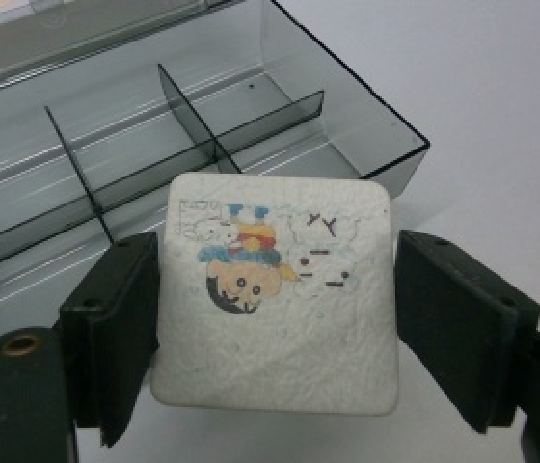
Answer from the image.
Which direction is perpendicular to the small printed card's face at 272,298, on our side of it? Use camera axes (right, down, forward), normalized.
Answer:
x=0.06, y=-0.23, z=-0.97
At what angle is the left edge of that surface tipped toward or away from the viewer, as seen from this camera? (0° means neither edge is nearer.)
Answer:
4 degrees toward the viewer
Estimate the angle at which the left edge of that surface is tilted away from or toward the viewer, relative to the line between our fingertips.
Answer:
0 degrees
